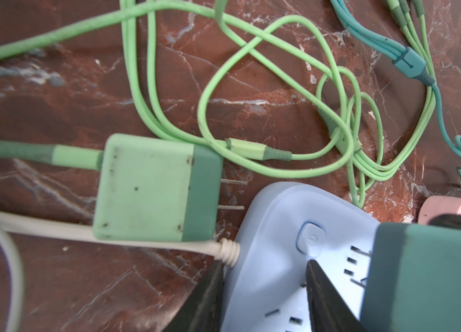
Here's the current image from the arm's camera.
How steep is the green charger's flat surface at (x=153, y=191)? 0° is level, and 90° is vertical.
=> 0 deg
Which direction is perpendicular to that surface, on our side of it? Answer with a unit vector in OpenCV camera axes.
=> [0.18, -0.02, -0.98]
